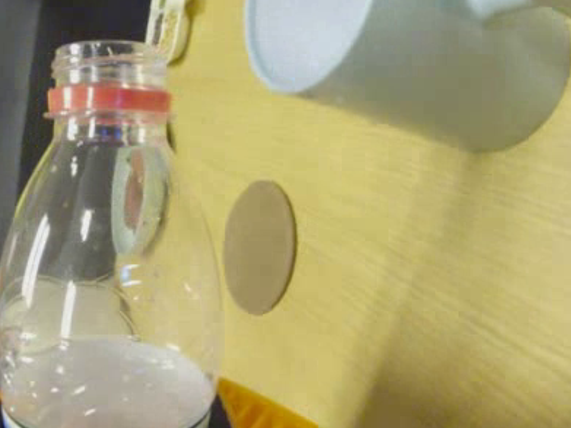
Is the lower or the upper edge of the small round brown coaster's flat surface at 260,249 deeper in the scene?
upper
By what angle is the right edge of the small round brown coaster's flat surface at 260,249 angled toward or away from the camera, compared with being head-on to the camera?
toward by 64 deg
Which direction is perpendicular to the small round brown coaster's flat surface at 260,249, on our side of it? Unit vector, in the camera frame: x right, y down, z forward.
(-0.87, -0.12, -0.47)
